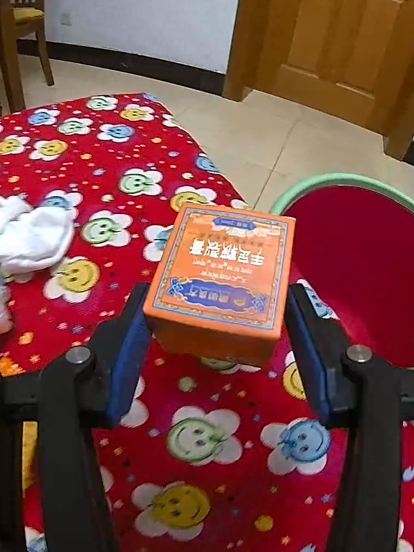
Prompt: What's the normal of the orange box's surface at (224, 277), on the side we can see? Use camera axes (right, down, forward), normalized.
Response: x=-0.02, y=-0.47, z=-0.88

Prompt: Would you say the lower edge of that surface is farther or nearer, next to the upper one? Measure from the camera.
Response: Nearer

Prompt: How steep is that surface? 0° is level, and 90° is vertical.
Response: 9°

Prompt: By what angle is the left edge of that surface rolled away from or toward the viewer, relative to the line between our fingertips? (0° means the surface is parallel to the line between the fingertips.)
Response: 0°

